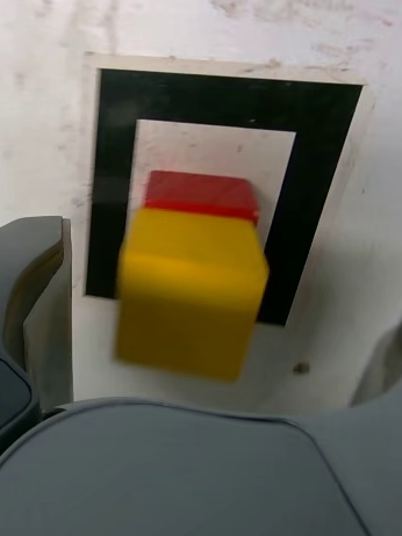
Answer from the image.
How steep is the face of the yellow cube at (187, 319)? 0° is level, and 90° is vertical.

1°

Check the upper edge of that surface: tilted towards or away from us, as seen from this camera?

Towards

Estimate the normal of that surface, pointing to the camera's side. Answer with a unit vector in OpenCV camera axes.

[0.03, 0.45, -0.89]

